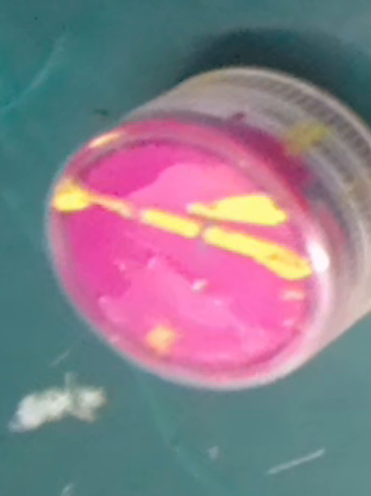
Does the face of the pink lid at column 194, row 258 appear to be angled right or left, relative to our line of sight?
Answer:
Left.
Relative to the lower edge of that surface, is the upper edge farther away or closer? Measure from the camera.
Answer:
Closer.
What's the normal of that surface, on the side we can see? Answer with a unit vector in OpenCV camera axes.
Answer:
(-0.65, 0.45, -0.61)
